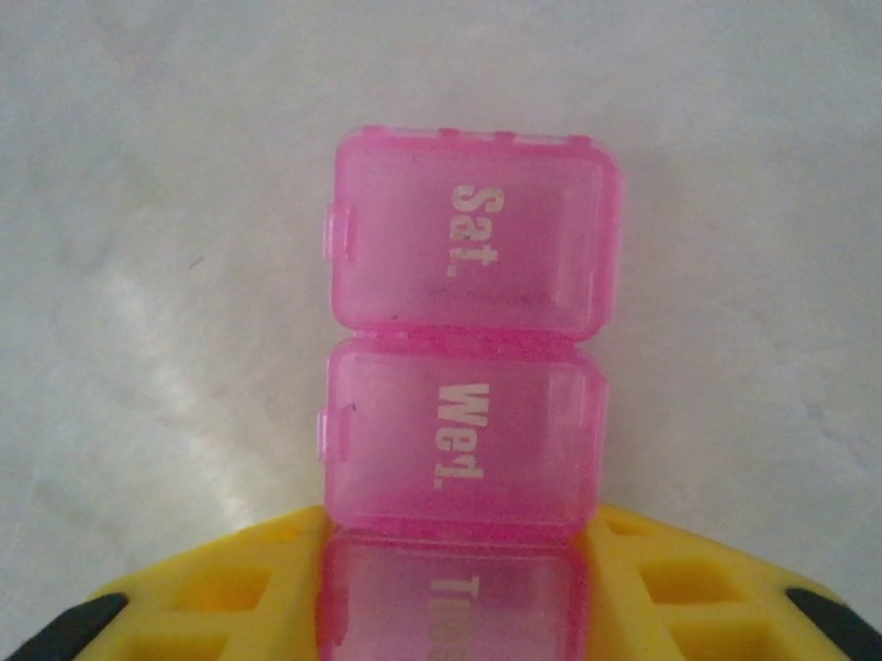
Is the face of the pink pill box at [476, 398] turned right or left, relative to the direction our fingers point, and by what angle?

1 degree left

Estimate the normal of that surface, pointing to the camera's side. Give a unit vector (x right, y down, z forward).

[-0.02, 0.00, -1.00]

